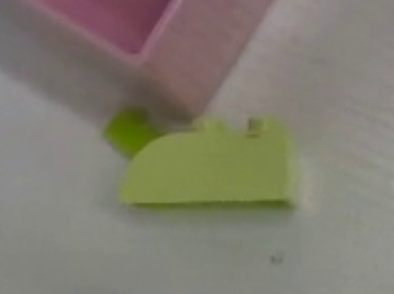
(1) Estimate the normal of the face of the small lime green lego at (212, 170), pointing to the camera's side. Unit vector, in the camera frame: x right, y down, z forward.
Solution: x=-0.20, y=-0.12, z=-0.97
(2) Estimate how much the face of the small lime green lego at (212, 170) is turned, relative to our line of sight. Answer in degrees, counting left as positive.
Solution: 10
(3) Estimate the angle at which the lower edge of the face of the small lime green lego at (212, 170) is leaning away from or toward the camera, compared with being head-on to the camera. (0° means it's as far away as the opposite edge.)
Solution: 6 deg toward
